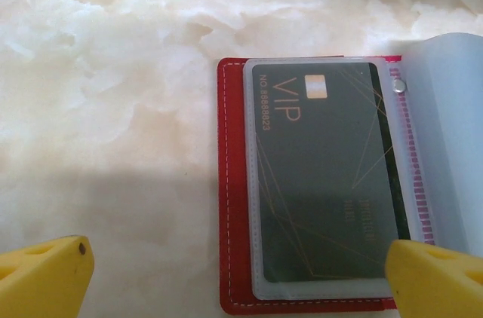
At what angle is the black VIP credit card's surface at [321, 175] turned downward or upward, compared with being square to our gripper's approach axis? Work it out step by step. Normal (right, down, forward): (-0.02, -0.25, -0.97)
Fingers: (-0.01, -0.48, 0.88)
Result: upward by 43°
